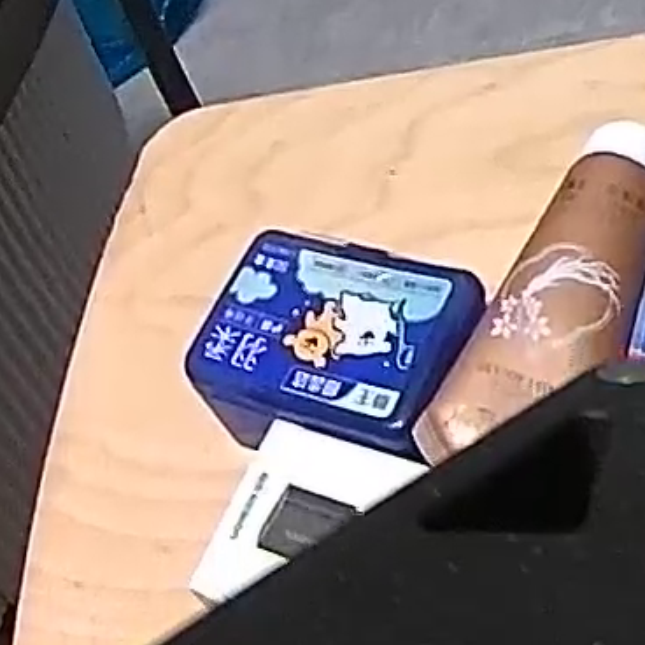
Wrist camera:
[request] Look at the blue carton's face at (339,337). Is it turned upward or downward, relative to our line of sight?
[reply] Upward.
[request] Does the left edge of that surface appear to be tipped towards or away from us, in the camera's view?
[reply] Away from us.
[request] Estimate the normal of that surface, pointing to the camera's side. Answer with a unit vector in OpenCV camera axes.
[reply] x=-0.42, y=-0.62, z=-0.67
